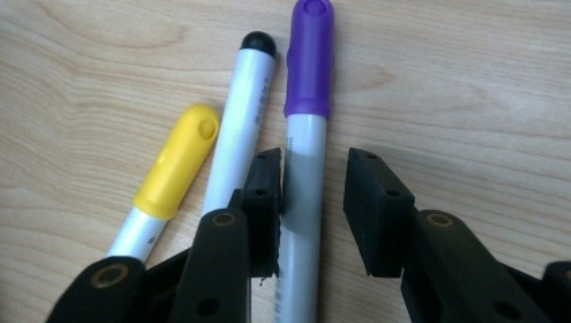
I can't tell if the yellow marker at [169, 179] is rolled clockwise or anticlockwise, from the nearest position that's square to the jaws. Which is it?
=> Clockwise
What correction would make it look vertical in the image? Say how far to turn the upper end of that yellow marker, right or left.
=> Turn it 30 degrees left
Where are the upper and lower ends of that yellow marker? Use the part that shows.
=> [210, 107] and [123, 260]
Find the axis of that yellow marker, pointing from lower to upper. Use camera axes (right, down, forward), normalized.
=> [0.50, -0.86, -0.03]
